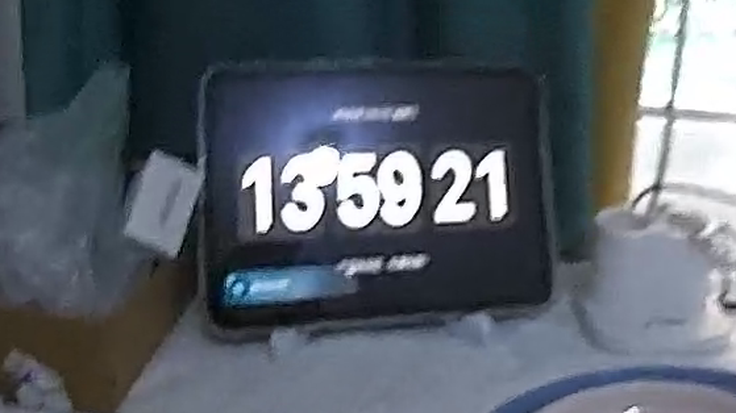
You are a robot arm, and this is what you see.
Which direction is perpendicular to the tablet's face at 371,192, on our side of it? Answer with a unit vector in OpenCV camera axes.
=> x=0.11, y=-0.16, z=-0.98
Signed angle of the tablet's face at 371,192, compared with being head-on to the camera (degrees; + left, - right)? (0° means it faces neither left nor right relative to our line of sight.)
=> -7
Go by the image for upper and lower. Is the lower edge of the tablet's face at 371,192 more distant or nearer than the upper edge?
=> Nearer
